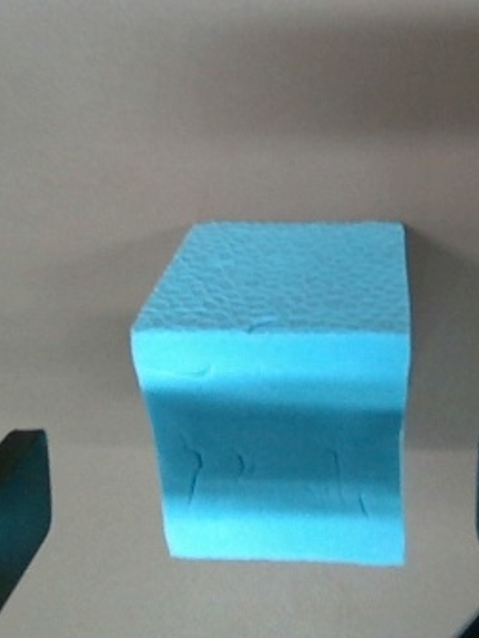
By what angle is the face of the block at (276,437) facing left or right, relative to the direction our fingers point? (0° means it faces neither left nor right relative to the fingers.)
Left by 5°

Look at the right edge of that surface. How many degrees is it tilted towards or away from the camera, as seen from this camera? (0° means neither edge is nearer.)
Towards by 9°

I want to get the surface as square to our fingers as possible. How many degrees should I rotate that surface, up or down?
Turn it up by 12°

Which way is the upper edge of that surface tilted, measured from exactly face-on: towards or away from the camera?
Towards

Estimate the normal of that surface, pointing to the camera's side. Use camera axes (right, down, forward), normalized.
x=-0.17, y=0.49, z=-0.86

